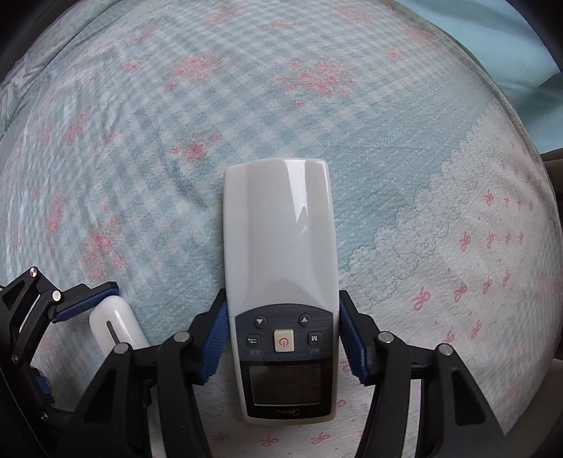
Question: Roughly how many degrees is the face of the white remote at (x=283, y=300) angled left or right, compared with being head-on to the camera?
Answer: 2 deg left

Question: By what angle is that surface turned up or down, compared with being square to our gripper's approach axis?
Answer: 22 deg up

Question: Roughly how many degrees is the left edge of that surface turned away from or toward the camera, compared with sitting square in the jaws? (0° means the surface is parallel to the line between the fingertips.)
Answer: 2 deg away from the camera

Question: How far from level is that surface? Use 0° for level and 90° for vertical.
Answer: 3 deg

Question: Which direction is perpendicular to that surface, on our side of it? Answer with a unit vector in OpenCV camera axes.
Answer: x=-0.04, y=-0.16, z=-0.99

